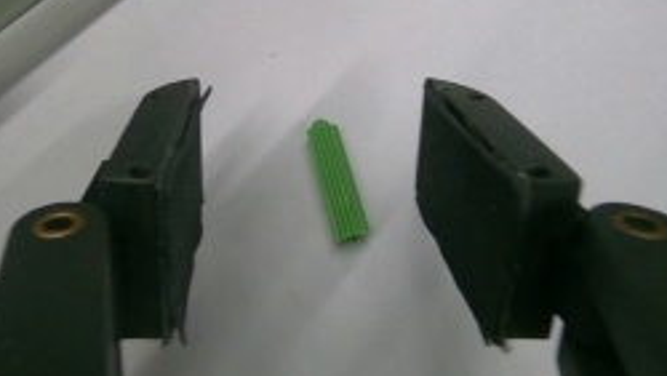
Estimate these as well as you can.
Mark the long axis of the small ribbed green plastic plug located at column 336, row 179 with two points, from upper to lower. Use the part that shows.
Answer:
column 319, row 120 and column 354, row 241
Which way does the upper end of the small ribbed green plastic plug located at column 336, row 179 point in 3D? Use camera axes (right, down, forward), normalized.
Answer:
x=-0.26, y=-0.91, z=0.34
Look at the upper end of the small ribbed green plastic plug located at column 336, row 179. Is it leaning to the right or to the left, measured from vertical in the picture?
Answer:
left
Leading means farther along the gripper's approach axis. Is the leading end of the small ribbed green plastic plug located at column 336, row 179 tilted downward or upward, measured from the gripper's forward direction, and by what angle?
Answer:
up by 41 degrees
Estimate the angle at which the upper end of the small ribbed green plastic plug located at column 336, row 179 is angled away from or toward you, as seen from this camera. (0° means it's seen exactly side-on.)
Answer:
away by 21 degrees
